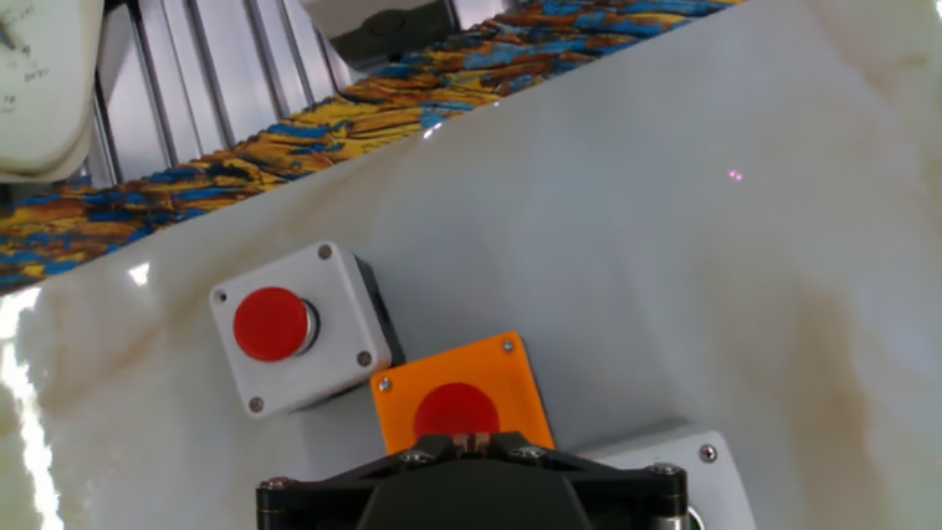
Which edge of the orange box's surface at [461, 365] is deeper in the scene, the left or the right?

left

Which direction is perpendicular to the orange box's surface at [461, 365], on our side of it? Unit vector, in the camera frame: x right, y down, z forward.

(-0.13, -0.18, -0.97)

